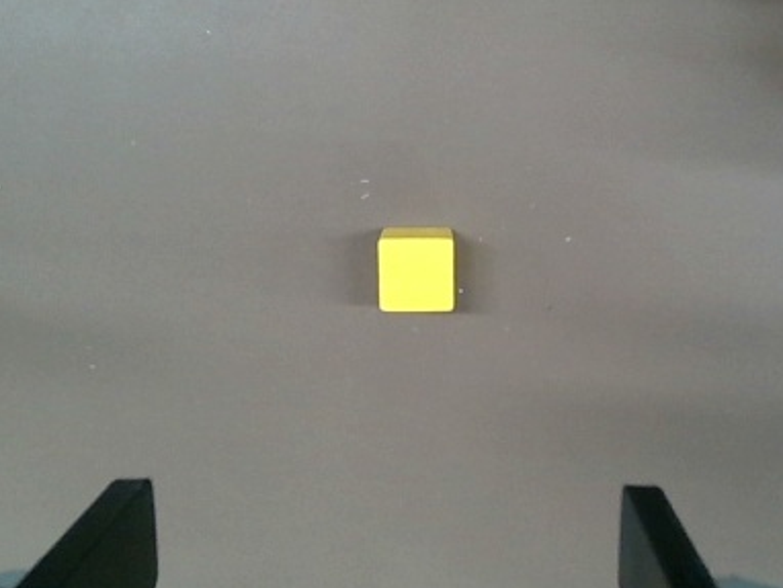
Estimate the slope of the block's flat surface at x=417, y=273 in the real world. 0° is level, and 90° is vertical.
4 deg.
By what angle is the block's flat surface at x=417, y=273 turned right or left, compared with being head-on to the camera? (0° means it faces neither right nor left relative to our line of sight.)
1 deg left.
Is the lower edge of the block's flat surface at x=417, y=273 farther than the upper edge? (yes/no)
Yes.
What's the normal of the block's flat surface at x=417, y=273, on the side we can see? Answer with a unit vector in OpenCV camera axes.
x=-0.05, y=0.18, z=-0.98
